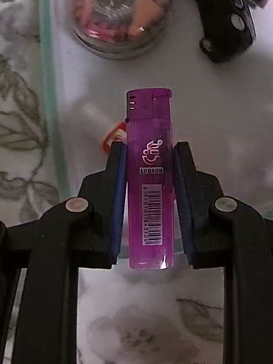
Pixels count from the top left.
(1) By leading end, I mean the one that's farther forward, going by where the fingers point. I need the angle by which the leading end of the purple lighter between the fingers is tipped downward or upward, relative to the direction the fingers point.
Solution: up by 55 degrees
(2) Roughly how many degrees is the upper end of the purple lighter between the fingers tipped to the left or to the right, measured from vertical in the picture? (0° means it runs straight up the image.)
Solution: left by 2 degrees
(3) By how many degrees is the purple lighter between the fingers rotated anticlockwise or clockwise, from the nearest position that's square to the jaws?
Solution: anticlockwise by 2 degrees
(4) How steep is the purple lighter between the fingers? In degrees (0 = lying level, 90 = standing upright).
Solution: 1 degree
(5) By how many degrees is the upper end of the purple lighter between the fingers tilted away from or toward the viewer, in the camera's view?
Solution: 0 degrees
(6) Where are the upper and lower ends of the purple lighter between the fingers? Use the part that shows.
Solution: x=147, y=88 and x=153, y=268
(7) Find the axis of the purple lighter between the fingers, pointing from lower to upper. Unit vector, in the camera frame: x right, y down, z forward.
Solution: x=-0.03, y=-1.00, z=-0.01
